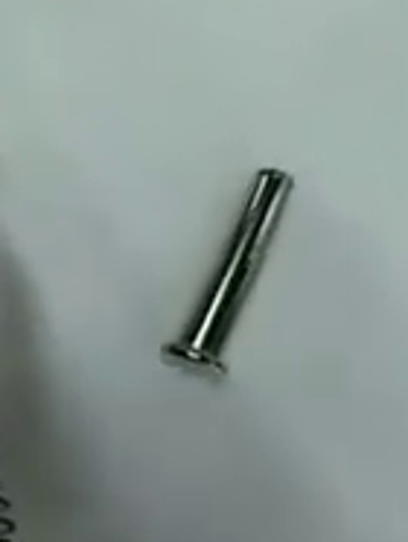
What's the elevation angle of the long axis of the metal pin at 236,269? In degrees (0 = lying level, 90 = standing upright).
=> 2 degrees.
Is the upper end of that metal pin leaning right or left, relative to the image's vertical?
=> Right.
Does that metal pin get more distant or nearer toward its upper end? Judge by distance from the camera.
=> More distant.
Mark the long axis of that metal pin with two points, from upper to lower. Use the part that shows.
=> 278,170 and 191,366
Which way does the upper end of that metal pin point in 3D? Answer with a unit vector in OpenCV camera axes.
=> [0.39, -0.89, 0.24]
